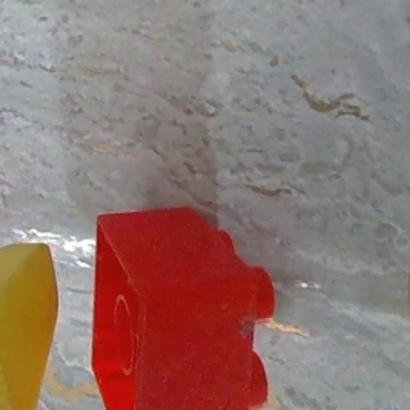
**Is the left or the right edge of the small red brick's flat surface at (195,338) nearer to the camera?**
Left

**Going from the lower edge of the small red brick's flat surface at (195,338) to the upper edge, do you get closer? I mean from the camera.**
Yep

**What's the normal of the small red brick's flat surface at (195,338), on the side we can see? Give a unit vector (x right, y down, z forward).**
x=0.37, y=0.36, z=-0.85

